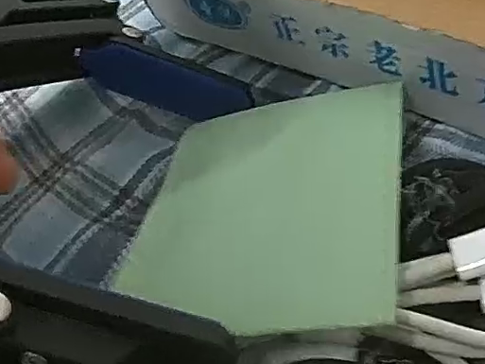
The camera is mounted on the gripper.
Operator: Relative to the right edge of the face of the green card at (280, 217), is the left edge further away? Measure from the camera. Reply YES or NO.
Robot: YES
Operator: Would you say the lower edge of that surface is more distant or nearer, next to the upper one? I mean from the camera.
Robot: Nearer
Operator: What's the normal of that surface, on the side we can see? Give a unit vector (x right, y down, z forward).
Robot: [-0.35, -0.76, -0.55]
